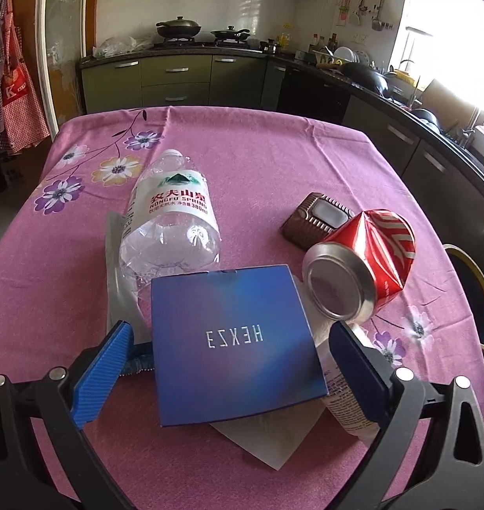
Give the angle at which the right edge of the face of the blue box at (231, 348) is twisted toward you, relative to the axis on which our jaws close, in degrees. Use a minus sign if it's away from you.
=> -4
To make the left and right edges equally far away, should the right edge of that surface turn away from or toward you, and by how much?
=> Turn it 5 degrees toward me
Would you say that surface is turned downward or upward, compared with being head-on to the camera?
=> Up
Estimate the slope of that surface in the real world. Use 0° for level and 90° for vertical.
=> 1 degree
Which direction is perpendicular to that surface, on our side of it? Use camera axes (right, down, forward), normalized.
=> [0.12, -0.61, -0.78]
